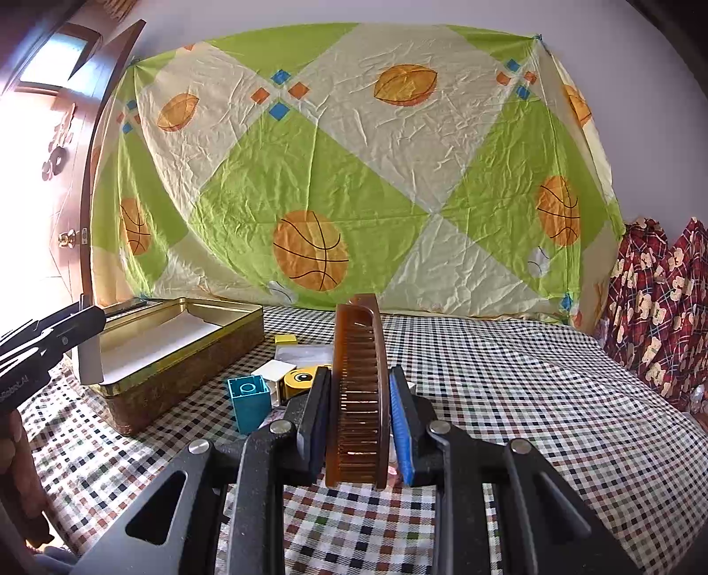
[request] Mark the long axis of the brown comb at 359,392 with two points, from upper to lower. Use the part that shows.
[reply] 357,294 and 360,489
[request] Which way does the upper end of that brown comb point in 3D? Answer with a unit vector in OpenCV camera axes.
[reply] x=0.00, y=-0.73, z=0.68
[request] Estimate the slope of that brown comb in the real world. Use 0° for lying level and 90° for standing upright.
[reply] 35 degrees
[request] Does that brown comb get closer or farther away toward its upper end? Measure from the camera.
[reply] farther away
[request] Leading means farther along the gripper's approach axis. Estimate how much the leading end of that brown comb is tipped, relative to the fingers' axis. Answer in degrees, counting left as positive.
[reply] 1
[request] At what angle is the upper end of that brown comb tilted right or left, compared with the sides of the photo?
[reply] left by 1 degree
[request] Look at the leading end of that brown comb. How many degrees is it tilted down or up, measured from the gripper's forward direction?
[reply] up by 36 degrees
